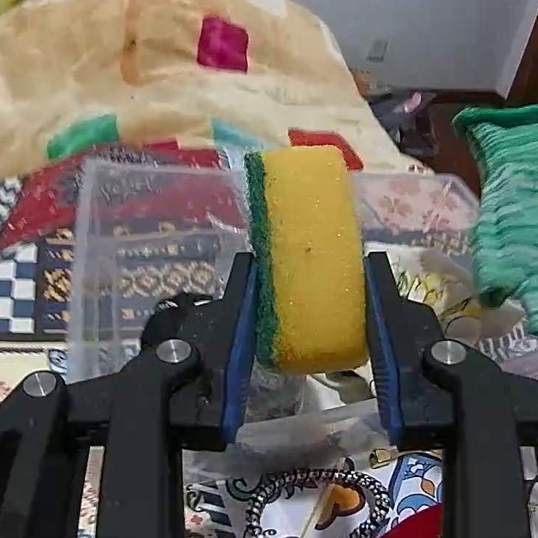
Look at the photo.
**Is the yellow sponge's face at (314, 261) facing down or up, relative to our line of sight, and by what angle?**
22° up

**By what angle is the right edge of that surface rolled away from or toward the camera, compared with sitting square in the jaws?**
1° away from the camera

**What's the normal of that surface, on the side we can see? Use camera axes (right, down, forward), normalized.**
(-0.05, -0.35, -0.93)

